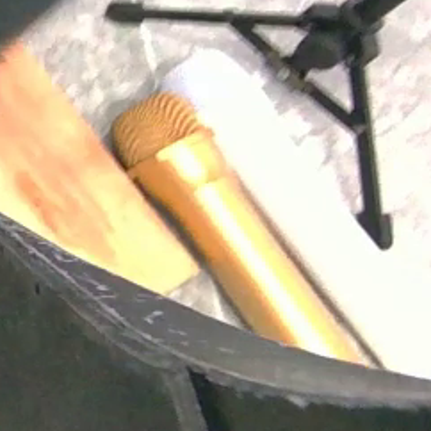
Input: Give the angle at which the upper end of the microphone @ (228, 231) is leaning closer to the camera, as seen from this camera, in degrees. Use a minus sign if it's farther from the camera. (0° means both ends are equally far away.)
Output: 7
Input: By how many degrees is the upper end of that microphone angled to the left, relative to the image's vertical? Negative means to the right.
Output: 37
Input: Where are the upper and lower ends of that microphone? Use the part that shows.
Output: (135, 105) and (337, 377)
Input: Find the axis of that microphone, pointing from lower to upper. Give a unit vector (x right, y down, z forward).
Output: x=-0.53, y=-0.84, z=-0.10
